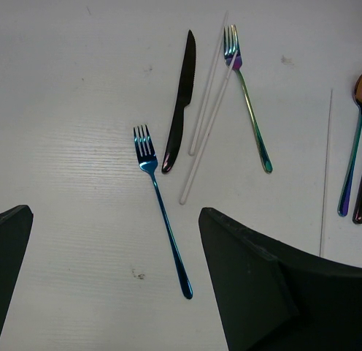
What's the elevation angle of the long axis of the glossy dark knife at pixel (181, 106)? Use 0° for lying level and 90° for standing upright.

0 degrees

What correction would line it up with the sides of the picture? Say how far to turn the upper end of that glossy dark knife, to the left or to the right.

Turn it 11 degrees left

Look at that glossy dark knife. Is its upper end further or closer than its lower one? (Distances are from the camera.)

Further

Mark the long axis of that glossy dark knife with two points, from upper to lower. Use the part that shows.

(195, 31) and (167, 173)

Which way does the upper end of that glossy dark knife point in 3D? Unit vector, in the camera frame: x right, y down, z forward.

(0.17, -0.95, 0.28)

